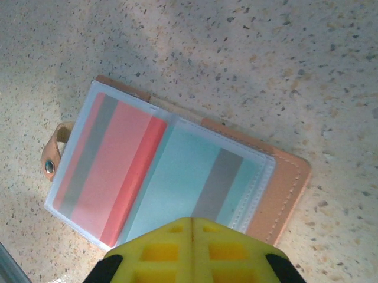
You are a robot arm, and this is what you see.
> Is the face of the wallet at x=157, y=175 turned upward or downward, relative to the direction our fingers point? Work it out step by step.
Normal (right, down, forward): (-0.48, -0.14, -0.87)
Fingers: (0.01, -0.43, 0.90)
Result: up
